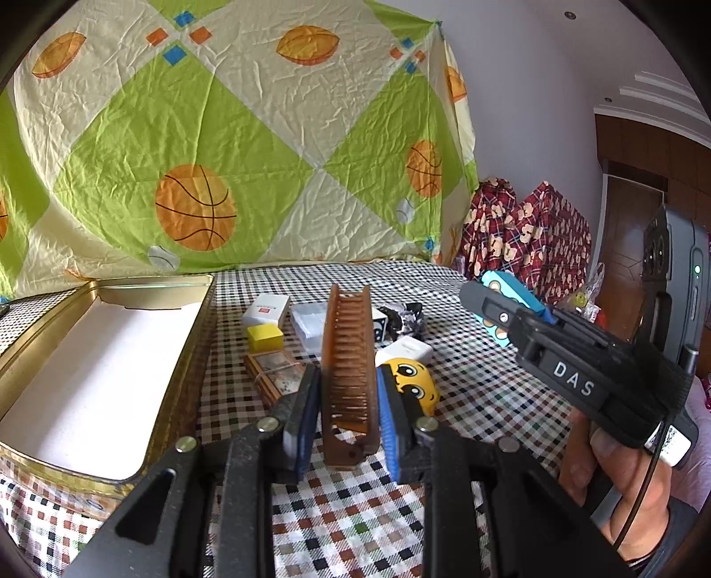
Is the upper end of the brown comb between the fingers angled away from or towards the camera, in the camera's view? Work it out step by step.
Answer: Ends: upper (x=347, y=285); lower (x=350, y=469)
Axis, lower to upper (right, down, forward): x=-0.03, y=-0.73, z=0.68
Result: Away
